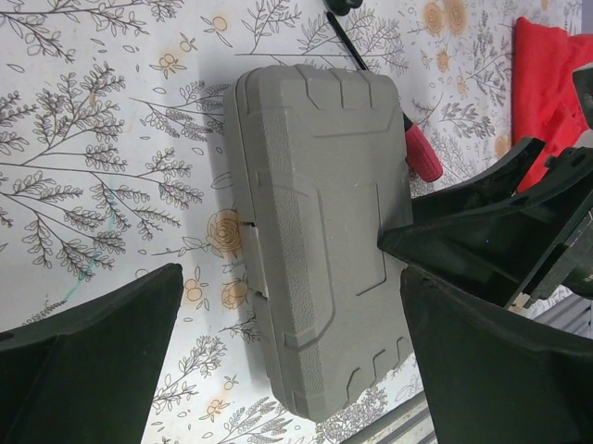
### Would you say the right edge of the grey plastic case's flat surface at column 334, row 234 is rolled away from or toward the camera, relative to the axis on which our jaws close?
away

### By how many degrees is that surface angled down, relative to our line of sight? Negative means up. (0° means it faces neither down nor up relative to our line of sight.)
4

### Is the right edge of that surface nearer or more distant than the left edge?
more distant

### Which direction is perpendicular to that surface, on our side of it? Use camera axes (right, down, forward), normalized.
(0.59, 0.02, -0.80)

